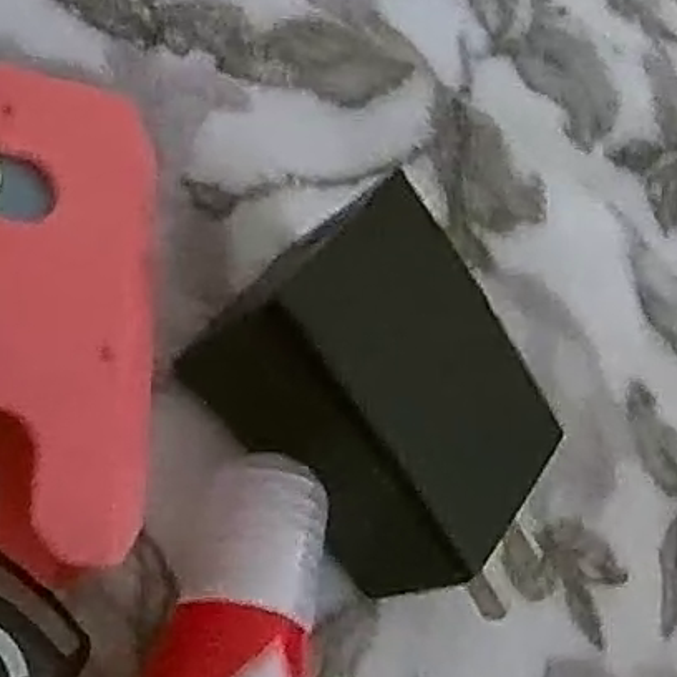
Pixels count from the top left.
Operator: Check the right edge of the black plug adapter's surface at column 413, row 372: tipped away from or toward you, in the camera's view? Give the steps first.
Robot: Normal (right, down, forward): x=0.63, y=-0.26, z=-0.73
Result: away from me
